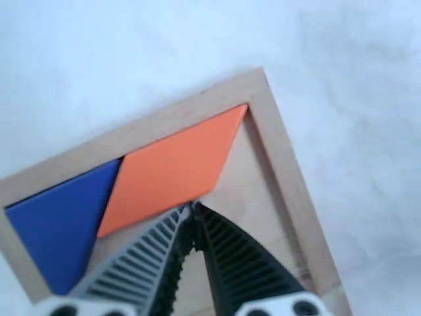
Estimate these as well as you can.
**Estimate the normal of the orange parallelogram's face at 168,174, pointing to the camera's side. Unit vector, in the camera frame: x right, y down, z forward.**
(0.01, 0.17, -0.98)

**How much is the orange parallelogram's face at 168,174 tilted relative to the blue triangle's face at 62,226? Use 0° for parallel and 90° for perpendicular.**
1 deg

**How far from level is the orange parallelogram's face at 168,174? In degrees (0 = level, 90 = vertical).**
2 deg

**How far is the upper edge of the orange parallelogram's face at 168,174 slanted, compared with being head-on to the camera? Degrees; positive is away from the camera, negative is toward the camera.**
-13

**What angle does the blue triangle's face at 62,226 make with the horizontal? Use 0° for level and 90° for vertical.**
2 deg

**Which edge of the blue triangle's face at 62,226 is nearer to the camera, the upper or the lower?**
Upper

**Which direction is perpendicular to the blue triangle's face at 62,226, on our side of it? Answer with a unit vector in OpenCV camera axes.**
(0.00, 0.18, -0.98)

